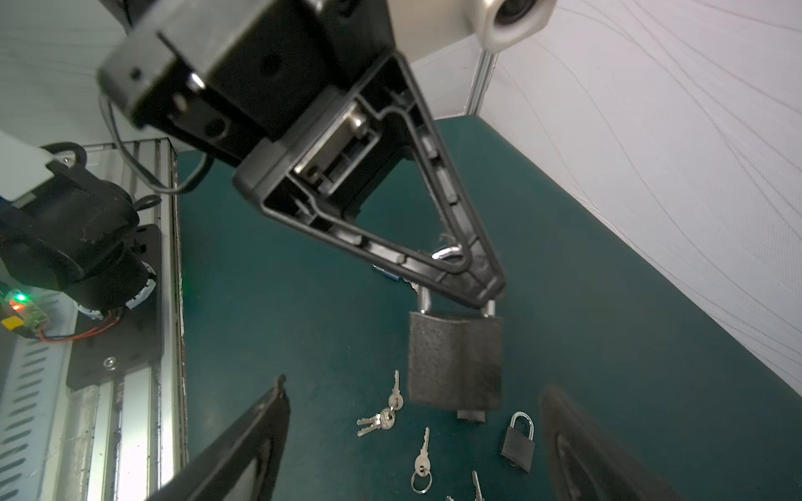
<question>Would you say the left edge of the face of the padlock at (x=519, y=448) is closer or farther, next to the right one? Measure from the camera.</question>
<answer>closer</answer>
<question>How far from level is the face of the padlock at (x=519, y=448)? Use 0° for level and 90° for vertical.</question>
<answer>1°</answer>
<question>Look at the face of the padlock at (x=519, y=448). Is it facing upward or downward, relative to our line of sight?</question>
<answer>up</answer>
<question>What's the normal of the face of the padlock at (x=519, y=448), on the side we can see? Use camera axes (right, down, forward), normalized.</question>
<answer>x=0.15, y=-0.64, z=-0.76</answer>
